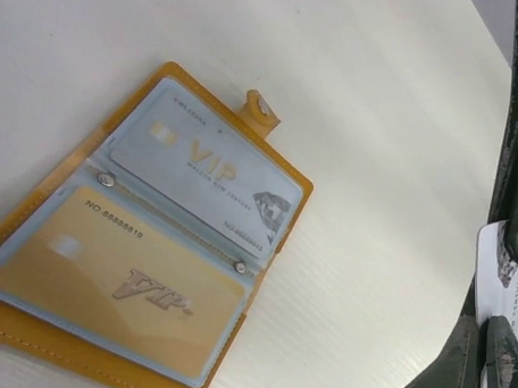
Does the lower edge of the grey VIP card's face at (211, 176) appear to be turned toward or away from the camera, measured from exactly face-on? Toward.
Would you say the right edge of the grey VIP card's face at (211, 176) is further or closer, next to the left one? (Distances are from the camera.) Further.
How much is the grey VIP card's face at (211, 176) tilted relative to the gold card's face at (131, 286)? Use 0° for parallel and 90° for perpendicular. 1 degree.
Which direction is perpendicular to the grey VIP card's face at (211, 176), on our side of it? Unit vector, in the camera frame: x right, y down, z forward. [0.53, -0.29, -0.79]
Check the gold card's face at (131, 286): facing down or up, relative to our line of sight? Up.
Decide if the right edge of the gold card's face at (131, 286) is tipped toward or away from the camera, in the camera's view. Away.
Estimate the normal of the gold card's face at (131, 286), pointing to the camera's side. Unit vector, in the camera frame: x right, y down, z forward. [0.53, -0.31, -0.79]
